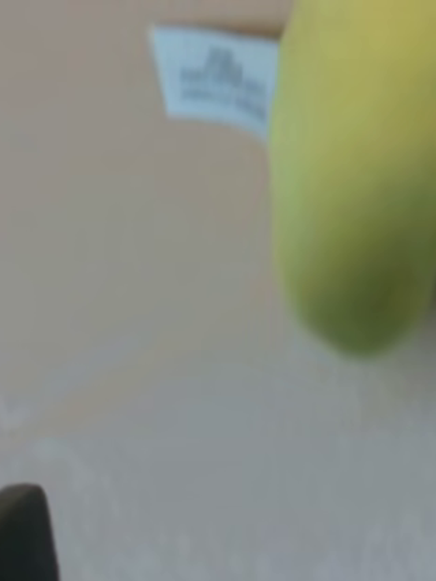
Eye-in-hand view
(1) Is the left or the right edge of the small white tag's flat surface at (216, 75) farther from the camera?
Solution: Left.
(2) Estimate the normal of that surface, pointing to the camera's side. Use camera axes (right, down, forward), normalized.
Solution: x=-0.25, y=0.33, z=-0.91
